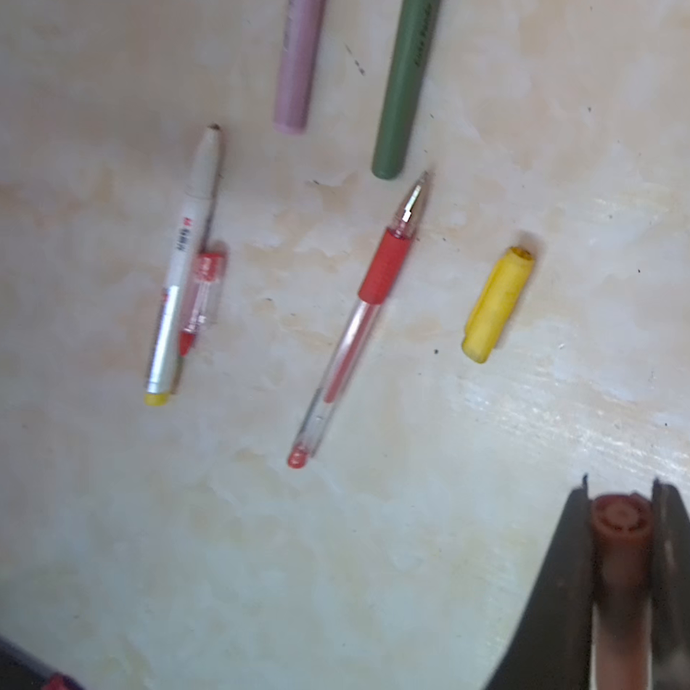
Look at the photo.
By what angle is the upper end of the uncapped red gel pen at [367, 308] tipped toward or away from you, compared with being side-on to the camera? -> 35 deg toward
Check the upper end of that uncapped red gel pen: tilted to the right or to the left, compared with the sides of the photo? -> right
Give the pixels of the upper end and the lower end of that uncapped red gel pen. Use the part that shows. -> [428, 173] and [295, 468]
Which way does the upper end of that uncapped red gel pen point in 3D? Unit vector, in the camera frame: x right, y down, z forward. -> [0.29, -0.75, -0.60]
